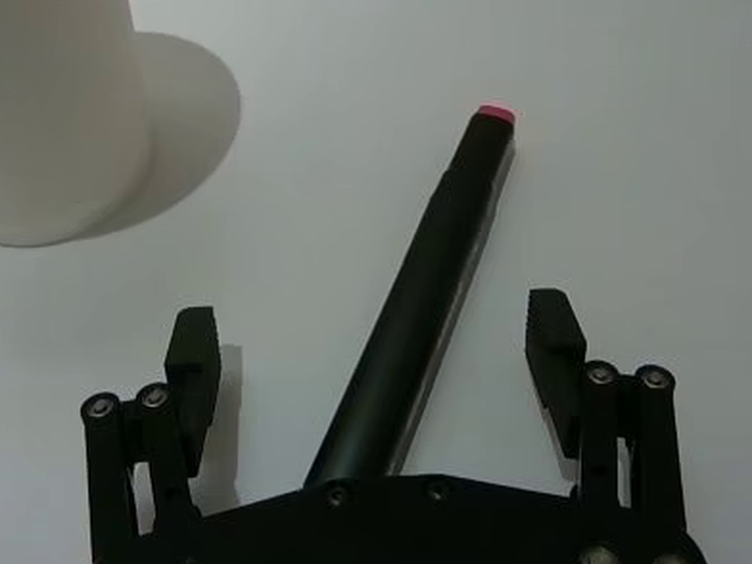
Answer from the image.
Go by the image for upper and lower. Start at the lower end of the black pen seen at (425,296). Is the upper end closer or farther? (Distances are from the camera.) farther
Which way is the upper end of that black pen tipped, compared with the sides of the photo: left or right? right
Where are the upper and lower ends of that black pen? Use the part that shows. (499,107) and (343,503)
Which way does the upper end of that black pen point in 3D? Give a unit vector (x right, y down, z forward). [0.37, -0.79, 0.49]
